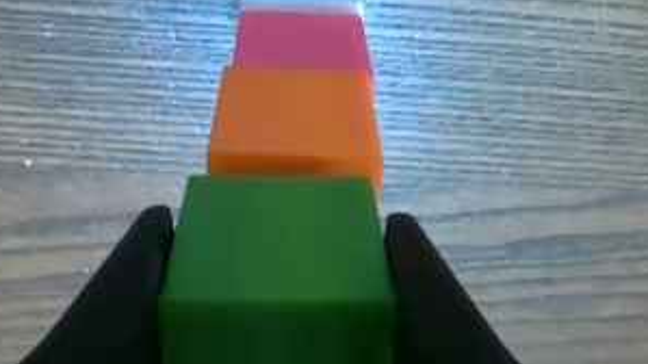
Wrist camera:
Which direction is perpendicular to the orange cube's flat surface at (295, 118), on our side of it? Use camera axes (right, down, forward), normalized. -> x=0.06, y=-0.76, z=-0.65
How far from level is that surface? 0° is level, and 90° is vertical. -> 86 degrees
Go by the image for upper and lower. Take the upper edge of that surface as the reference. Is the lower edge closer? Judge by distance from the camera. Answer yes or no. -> yes
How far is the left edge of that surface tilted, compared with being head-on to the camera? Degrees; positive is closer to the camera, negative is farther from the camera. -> 4
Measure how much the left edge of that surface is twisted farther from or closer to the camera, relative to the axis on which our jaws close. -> 0 degrees
